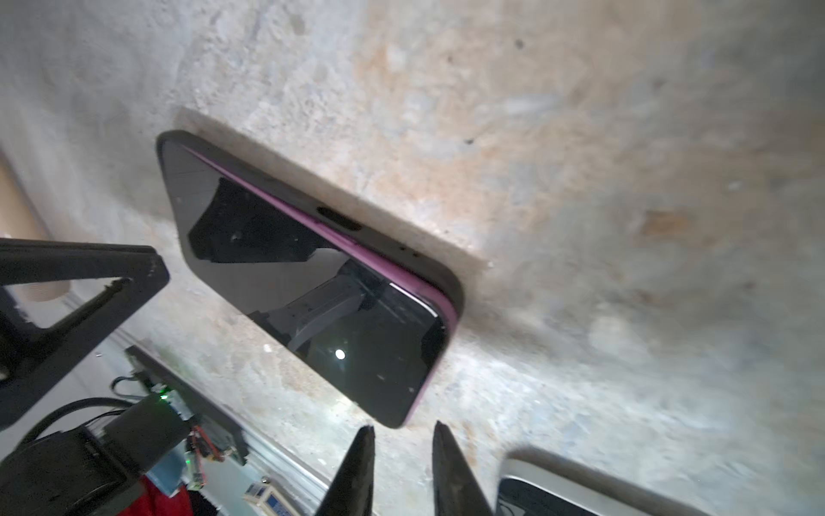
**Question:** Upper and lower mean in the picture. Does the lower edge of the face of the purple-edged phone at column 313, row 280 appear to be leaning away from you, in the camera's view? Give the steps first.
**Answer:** Normal (right, down, forward): (-0.46, 0.39, -0.80)
Result: Yes

